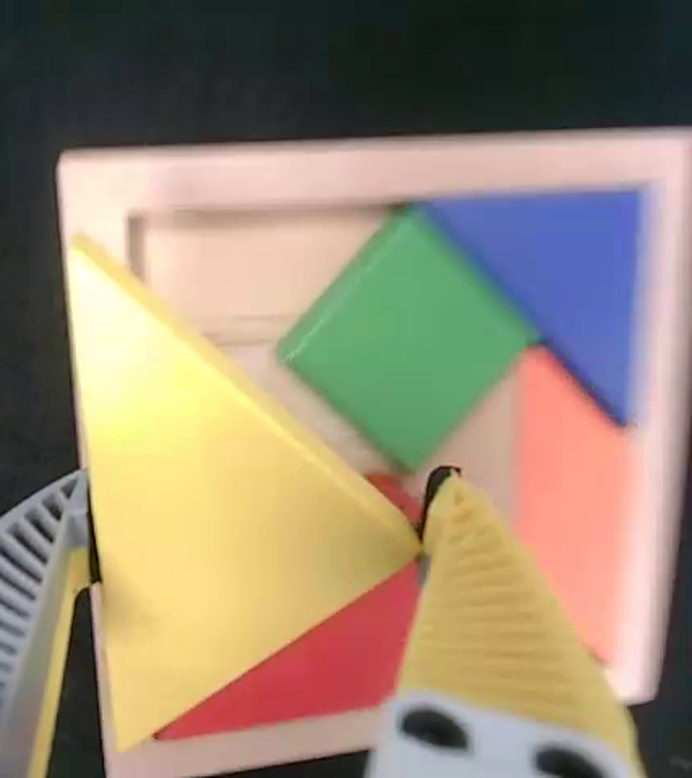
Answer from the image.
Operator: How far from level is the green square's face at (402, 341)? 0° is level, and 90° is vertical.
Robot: 1 deg
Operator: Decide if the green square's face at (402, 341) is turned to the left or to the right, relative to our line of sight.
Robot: right
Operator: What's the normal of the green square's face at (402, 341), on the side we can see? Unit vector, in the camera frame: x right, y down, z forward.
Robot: x=0.37, y=0.20, z=-0.91
